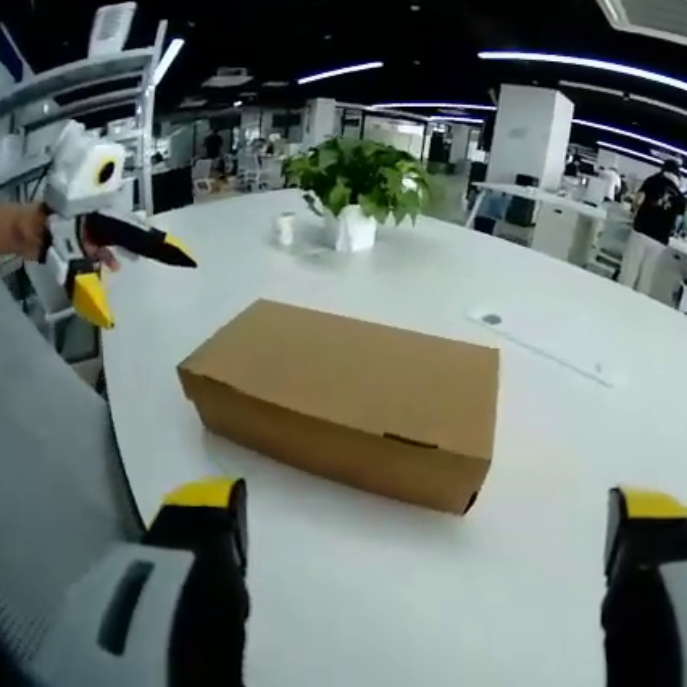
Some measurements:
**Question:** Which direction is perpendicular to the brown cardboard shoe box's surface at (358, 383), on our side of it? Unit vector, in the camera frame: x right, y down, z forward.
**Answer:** (-0.02, -0.83, -0.55)

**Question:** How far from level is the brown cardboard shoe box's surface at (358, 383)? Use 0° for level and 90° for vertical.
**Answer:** 1 deg

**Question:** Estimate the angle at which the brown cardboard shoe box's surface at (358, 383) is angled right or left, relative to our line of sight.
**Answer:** 0 deg

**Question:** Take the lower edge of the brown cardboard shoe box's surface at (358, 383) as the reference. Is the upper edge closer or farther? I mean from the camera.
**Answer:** farther

